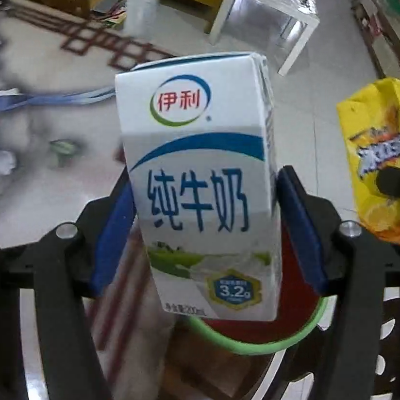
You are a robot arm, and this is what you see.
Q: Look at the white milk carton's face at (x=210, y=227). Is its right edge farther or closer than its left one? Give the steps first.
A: Normal (right, down, forward): (-0.25, 0.40, -0.88)
Result: Closer
